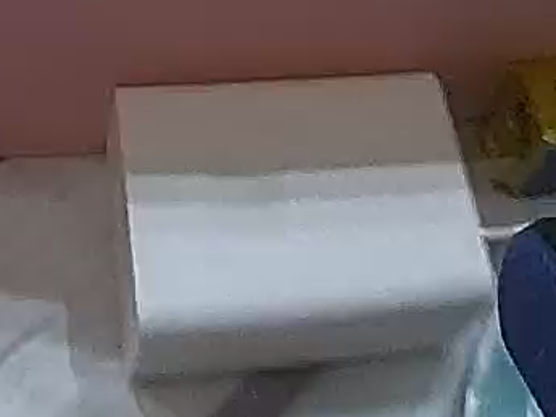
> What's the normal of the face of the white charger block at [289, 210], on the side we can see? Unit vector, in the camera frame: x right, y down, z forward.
x=0.18, y=-0.45, z=-0.88
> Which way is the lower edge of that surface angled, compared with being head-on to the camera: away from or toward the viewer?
toward the viewer
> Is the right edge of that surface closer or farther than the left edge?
farther
